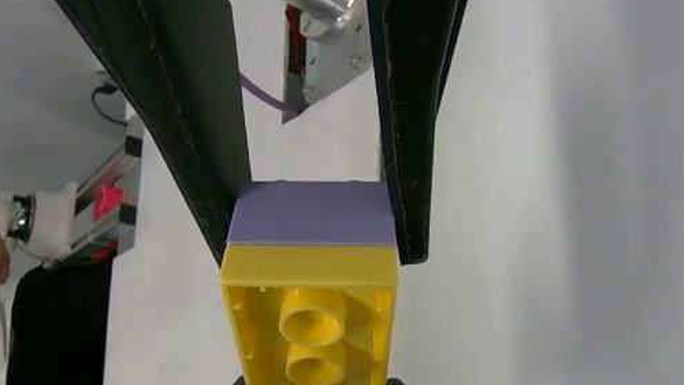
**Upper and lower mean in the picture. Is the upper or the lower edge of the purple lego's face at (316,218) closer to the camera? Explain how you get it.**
Normal (right, down, forward): (-0.01, -0.83, -0.56)
Result: lower

